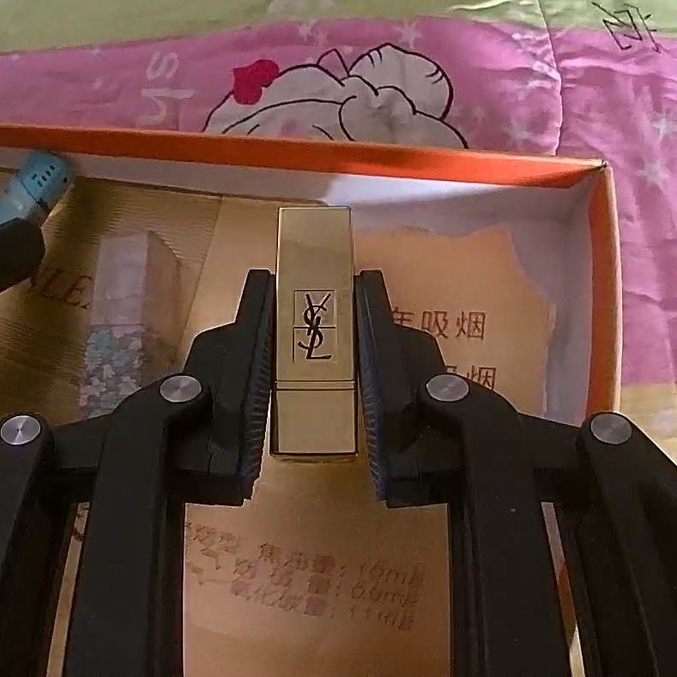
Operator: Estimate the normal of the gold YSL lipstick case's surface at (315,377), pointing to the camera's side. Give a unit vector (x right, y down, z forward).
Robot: [-0.13, -0.30, -0.95]
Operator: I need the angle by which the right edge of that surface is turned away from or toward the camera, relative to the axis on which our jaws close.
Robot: Toward by 10°
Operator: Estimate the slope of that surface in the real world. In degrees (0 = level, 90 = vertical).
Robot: 6°
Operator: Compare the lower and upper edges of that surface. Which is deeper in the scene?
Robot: Upper
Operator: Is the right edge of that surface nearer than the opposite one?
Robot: Yes
